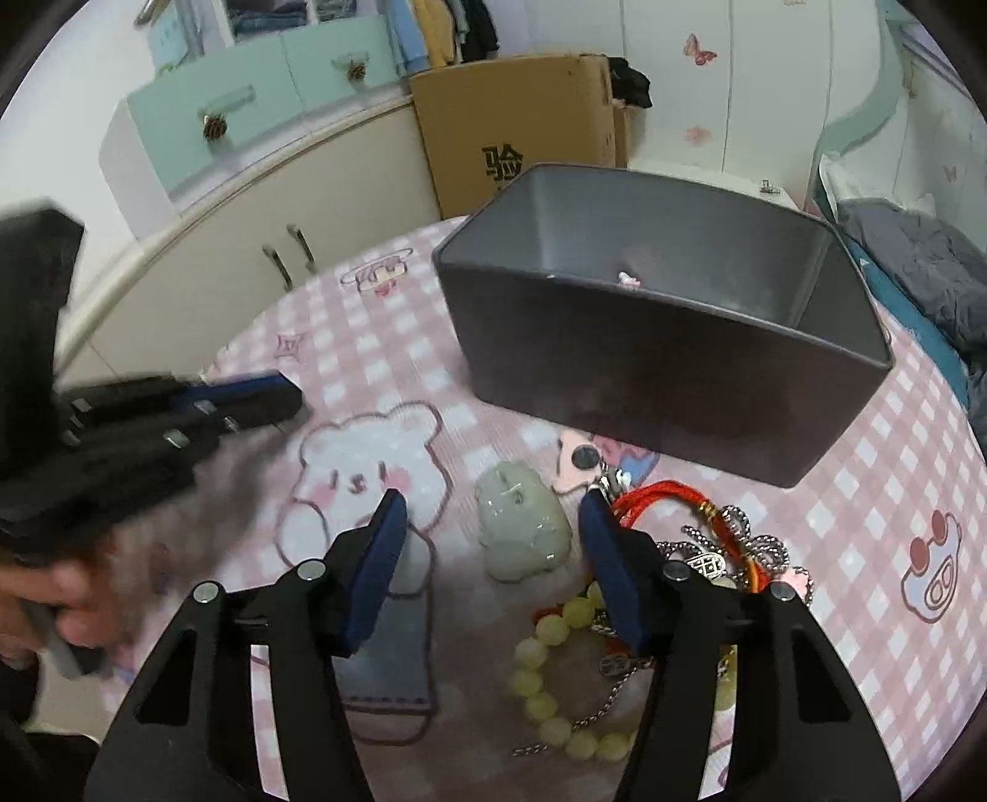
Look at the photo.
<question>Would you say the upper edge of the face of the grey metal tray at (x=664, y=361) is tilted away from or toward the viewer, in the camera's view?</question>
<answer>Toward.</answer>
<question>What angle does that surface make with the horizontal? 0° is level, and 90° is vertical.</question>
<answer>90°.</answer>
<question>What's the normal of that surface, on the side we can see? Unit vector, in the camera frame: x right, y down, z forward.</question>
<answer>(-0.42, 0.75, -0.51)</answer>
